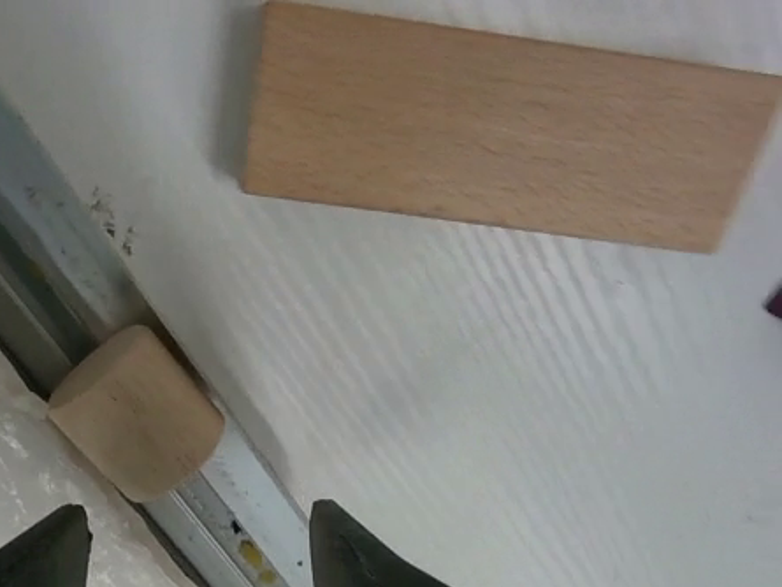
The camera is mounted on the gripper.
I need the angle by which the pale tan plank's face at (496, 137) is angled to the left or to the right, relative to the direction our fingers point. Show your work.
Normal (right, down, forward): x=0.24, y=0.26, z=-0.93
Fingers: x=-0.17, y=-0.64, z=0.75
Result: 2° to the right
